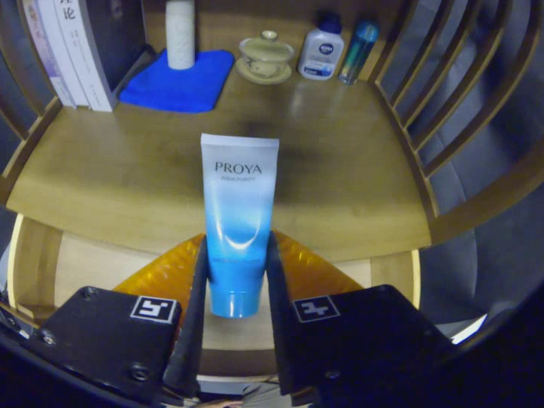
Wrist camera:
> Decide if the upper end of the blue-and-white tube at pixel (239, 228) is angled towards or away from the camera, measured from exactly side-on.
towards
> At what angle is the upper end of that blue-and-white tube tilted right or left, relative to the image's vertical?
2° right
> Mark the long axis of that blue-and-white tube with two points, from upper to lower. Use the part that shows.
(241, 134) and (236, 318)
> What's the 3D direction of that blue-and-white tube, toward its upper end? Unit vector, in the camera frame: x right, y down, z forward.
(0.04, -0.96, -0.29)
